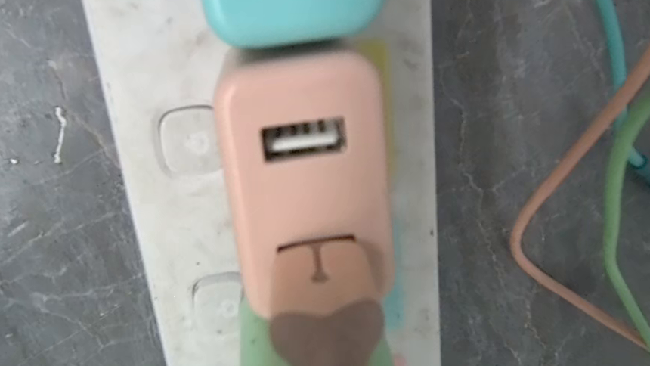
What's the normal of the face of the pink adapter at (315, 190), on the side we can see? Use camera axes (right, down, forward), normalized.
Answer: (0.11, 0.30, -0.95)
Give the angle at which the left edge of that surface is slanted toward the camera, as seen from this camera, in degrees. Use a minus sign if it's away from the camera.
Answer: 6
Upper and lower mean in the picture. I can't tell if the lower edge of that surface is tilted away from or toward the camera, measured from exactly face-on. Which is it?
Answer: away
